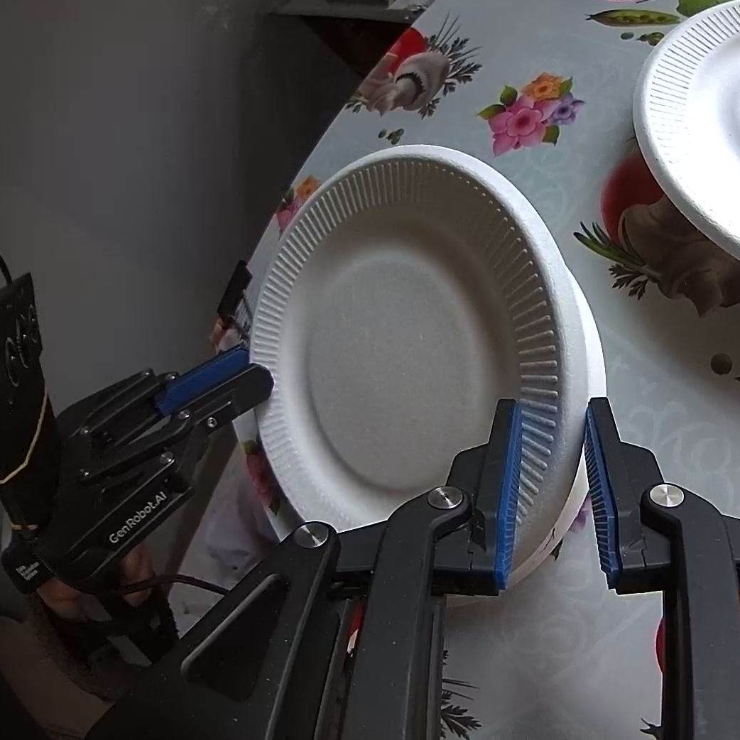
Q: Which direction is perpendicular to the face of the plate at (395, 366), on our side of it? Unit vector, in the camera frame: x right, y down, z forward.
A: [-0.72, 0.02, -0.70]
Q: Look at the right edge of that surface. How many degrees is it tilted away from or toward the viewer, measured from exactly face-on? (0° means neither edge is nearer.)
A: Toward the viewer by 42°
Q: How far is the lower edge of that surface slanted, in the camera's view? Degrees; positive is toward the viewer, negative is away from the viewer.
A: -2
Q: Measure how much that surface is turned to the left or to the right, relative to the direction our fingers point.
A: To the left by 25°
